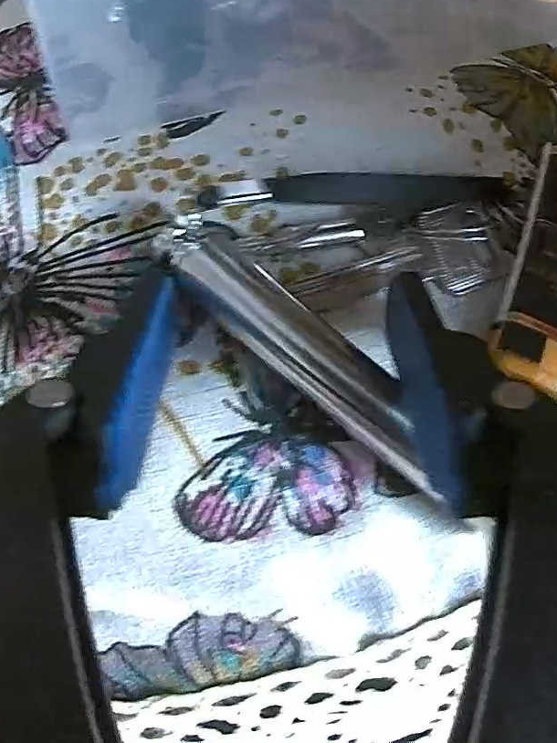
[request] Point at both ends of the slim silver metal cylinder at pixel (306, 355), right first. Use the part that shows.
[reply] (447, 479) and (171, 222)
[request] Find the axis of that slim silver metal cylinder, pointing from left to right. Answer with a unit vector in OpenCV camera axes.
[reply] x=0.71, y=0.70, z=-0.08
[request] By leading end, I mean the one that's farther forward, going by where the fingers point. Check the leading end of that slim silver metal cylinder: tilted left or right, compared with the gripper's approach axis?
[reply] Left
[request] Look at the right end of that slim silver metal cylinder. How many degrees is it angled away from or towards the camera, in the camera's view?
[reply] 4° towards
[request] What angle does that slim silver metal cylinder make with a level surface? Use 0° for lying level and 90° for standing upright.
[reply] 1°
